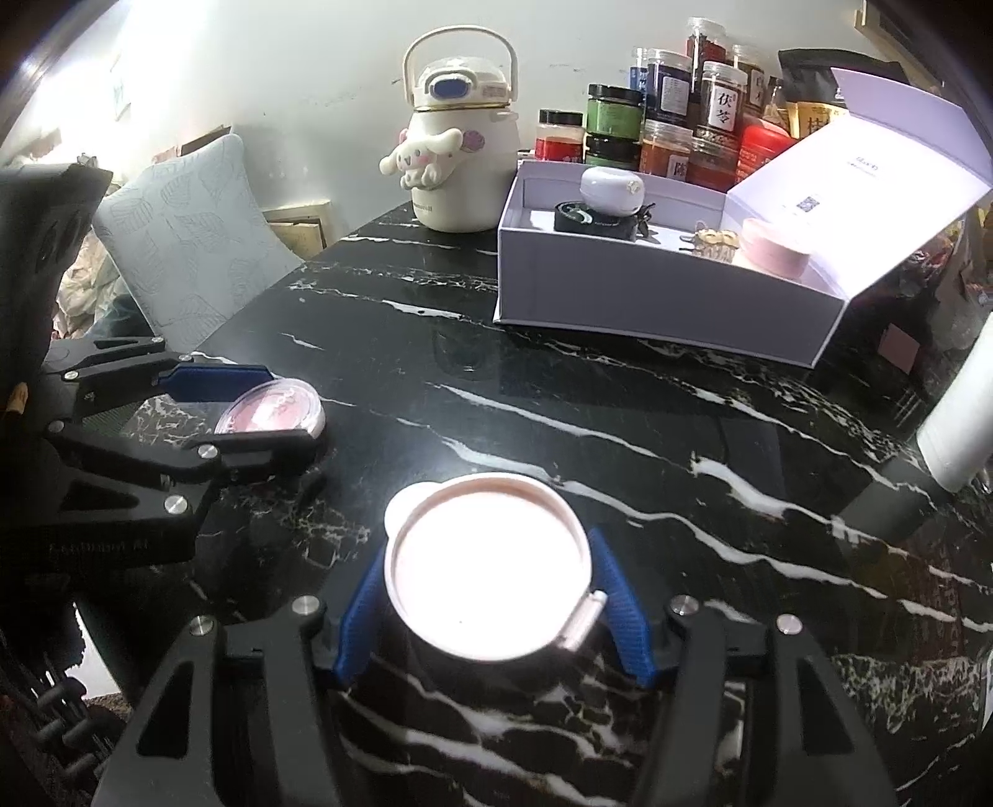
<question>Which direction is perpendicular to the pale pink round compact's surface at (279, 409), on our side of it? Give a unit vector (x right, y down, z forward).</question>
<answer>[0.00, -0.64, -0.77]</answer>
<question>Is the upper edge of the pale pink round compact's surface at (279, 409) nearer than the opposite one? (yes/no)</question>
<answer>no</answer>
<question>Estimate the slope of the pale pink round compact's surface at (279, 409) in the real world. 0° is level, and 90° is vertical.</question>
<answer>4 degrees</answer>
